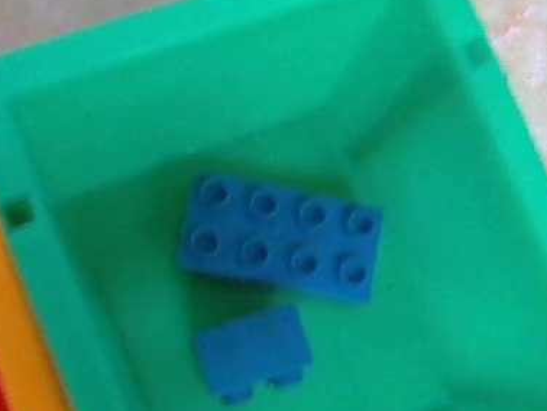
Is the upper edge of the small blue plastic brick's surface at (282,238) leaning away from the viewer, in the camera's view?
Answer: yep
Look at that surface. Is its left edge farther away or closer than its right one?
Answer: closer
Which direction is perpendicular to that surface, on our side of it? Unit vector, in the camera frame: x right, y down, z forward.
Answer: (0.23, -0.22, -0.95)
